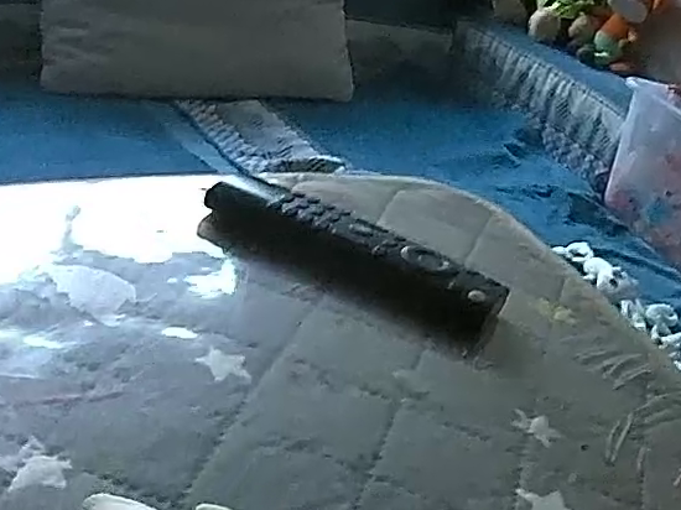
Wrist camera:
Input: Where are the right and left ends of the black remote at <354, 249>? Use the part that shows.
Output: <497, 318> and <210, 187>
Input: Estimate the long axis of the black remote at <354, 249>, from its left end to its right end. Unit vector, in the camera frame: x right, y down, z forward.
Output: (0.87, 0.41, -0.29)
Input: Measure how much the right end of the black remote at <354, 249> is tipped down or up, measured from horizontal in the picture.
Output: 25° down
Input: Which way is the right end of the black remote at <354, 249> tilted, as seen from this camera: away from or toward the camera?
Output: toward the camera
